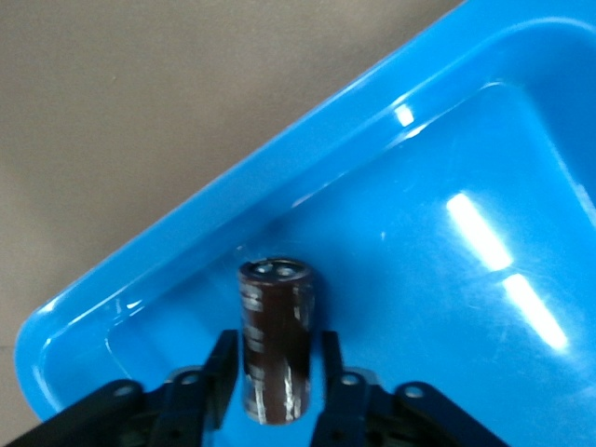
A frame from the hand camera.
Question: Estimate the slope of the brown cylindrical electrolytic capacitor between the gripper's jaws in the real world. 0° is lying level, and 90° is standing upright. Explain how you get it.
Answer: Ends: upper (273, 258); lower (280, 424)
Axis, lower to upper (right, down, forward): x=-0.03, y=-0.98, z=-0.21
Up: x=-0.17, y=0.19, z=-0.97
Result: 1 degree

